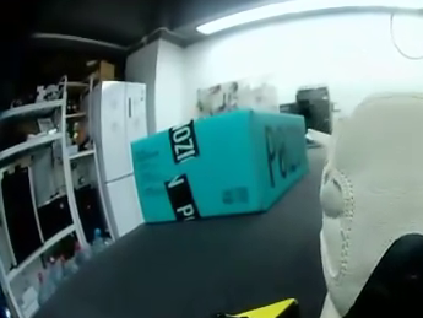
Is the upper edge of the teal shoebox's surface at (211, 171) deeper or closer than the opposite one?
Closer
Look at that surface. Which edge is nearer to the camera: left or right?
Right
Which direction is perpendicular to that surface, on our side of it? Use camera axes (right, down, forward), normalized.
x=-0.51, y=0.16, z=-0.85
